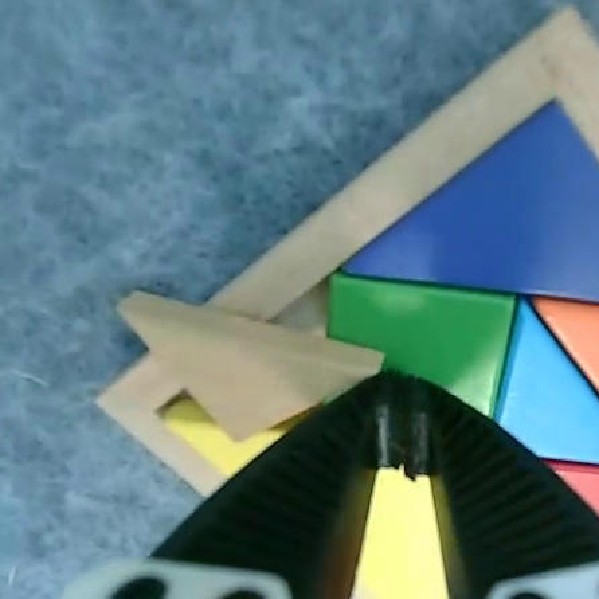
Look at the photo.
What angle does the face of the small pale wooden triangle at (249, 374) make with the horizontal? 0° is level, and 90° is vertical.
7°
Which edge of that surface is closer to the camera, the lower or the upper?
Upper
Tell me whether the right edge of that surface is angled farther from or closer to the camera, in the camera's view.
Closer
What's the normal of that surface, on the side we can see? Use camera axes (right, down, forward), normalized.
[-0.32, 0.48, -0.82]
